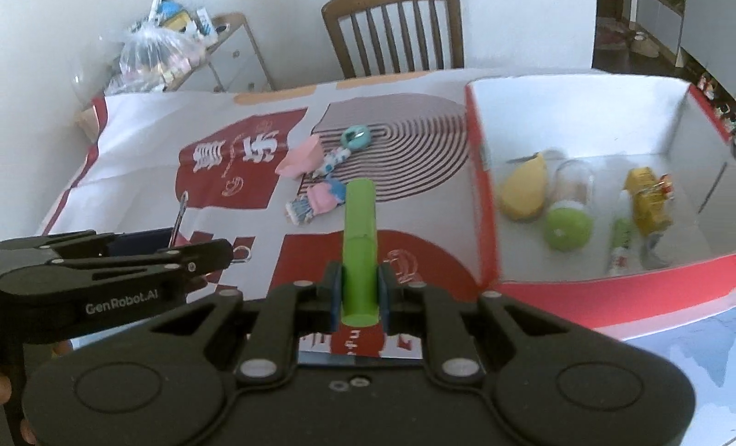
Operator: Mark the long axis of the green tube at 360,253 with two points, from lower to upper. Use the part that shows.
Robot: 360,327 and 361,178
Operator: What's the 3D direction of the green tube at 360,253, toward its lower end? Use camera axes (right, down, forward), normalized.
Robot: [0.01, 0.74, -0.68]
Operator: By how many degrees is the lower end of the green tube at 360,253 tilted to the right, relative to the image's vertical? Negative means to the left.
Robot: 0
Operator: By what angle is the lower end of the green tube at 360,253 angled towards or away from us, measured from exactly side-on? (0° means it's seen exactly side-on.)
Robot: towards by 40°
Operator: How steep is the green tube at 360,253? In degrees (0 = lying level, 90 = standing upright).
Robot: 5°
